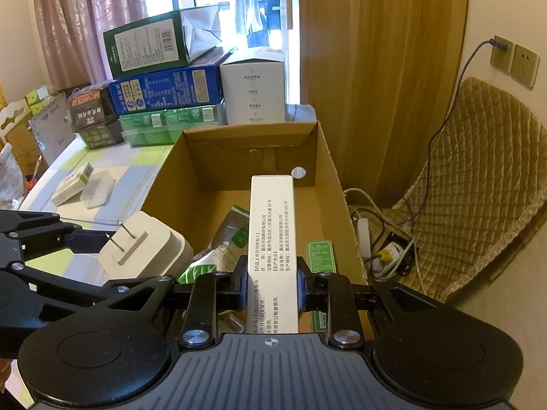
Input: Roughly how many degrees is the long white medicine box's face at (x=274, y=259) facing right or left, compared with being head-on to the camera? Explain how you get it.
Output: Normal (right, down, forward): [-0.03, -0.50, -0.86]
Result: 2° left
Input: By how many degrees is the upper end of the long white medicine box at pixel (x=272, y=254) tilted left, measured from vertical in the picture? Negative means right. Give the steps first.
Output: Ends: upper (x=274, y=175); lower (x=271, y=333)
Result: -1
